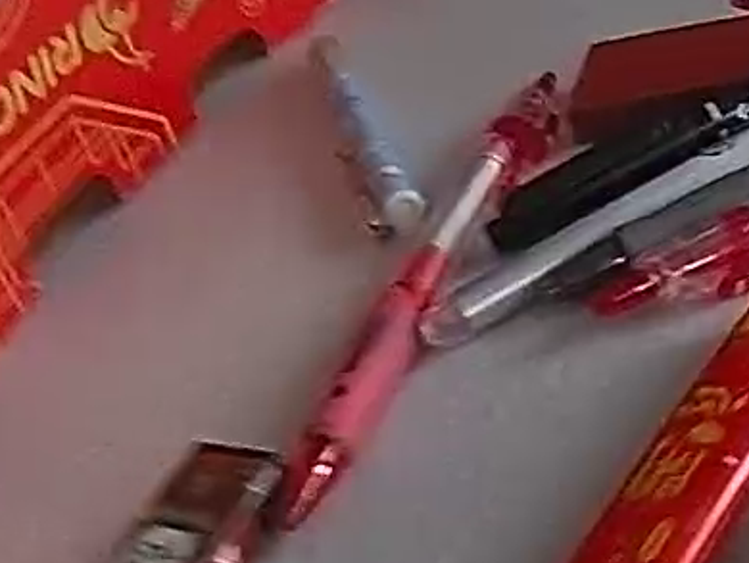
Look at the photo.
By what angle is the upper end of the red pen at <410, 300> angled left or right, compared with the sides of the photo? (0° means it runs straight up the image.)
Right by 31 deg.
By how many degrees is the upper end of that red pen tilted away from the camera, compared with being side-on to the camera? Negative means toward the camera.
45
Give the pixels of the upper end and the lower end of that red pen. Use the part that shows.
<556, 78> and <280, 532>
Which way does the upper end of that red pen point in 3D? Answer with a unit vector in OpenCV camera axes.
(0.40, -0.62, 0.68)
